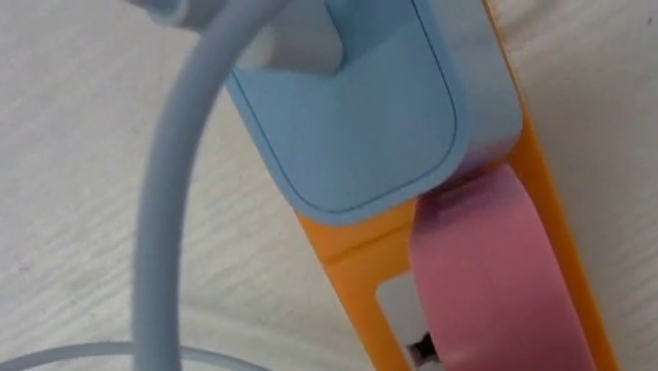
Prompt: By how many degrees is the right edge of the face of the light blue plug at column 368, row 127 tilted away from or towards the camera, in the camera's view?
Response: 17° towards the camera

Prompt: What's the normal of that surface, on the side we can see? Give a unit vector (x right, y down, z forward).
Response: [-0.35, 0.16, -0.92]

